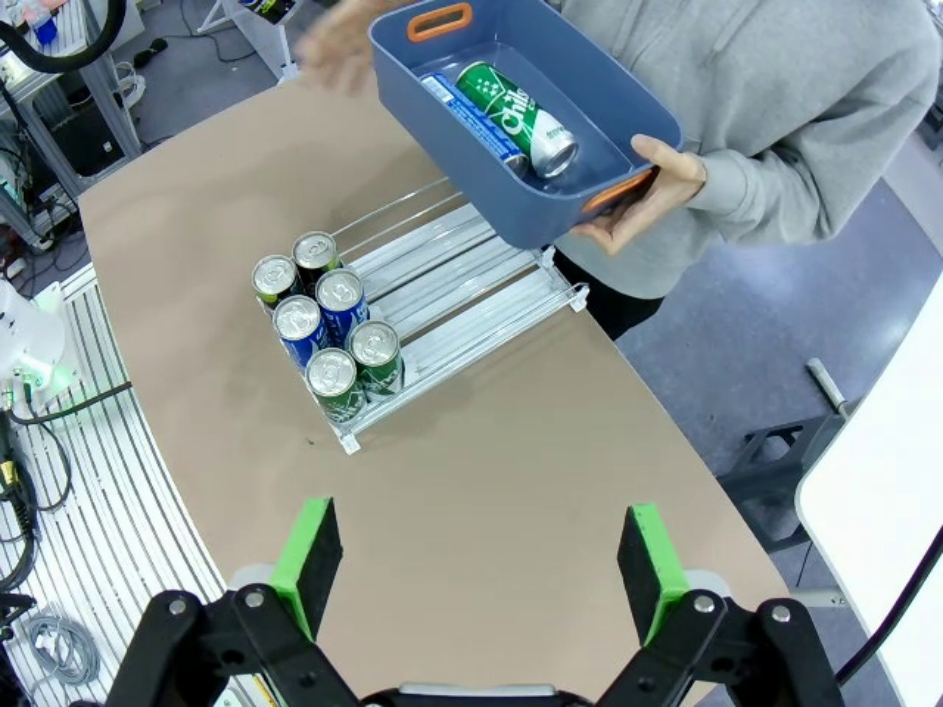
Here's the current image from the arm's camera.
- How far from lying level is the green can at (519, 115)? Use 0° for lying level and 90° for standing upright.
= 4°
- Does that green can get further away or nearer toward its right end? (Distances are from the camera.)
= nearer
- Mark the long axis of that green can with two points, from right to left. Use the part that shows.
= (570, 164) and (465, 68)
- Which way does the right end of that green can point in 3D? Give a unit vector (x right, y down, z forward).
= [0.63, 0.76, -0.17]
